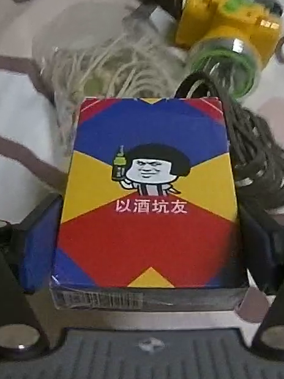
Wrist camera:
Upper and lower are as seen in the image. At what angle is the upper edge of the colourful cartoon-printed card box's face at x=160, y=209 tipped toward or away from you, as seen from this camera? 34 degrees away
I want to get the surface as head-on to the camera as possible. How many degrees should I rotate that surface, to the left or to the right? turn it 2 degrees left
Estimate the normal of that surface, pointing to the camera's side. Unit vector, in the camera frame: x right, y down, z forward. [0.01, -0.59, -0.81]
